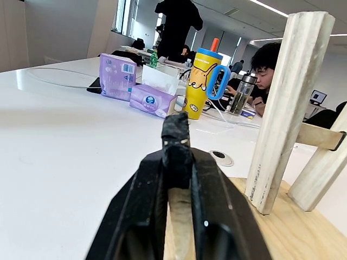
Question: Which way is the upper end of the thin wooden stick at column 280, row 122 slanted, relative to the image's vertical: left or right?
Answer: right

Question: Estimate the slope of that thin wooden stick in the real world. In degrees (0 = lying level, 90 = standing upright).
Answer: 75°

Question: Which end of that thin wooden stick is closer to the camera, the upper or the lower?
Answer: upper

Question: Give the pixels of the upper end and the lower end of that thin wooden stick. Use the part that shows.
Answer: column 313, row 11 and column 253, row 209

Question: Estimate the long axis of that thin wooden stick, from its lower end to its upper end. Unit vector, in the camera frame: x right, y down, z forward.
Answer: (0.06, -0.95, -0.31)

